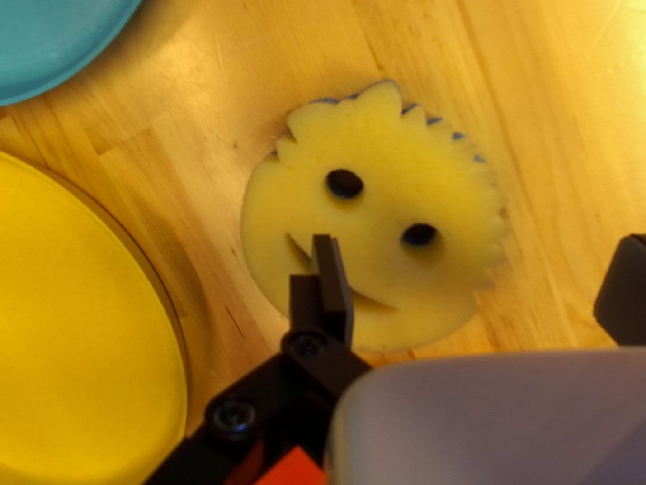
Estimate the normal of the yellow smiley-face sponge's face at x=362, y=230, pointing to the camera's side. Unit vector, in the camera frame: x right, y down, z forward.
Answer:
(-0.16, 0.36, -0.92)
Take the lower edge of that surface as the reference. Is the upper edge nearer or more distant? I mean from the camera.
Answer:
nearer
